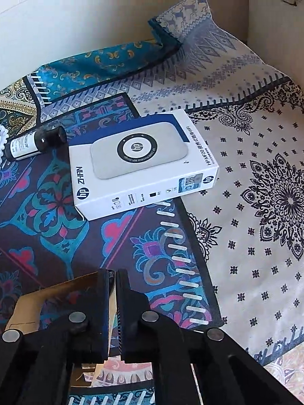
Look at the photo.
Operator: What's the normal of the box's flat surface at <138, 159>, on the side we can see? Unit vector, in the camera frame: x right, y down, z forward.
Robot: (-0.07, -0.44, -0.90)
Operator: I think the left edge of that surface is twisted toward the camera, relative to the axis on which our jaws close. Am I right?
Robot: No
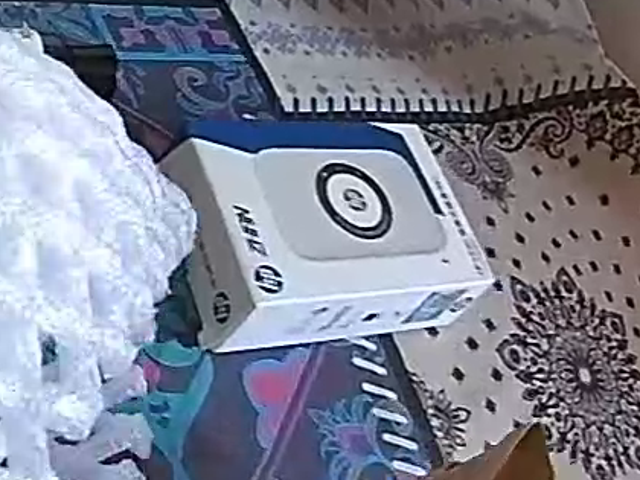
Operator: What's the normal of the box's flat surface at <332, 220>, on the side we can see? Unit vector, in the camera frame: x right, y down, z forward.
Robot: (0.50, -0.55, -0.67)
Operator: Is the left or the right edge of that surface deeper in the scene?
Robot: Right
